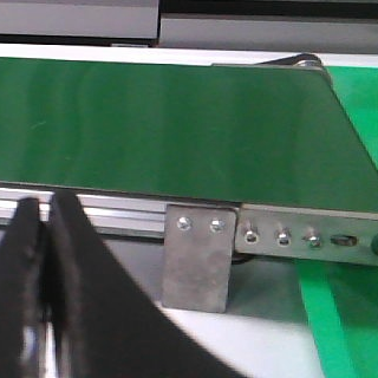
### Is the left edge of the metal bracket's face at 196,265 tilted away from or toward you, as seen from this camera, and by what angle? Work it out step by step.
Normal (right, down, forward): x=0.03, y=0.62, z=-0.78
Result: Toward me by 3 degrees

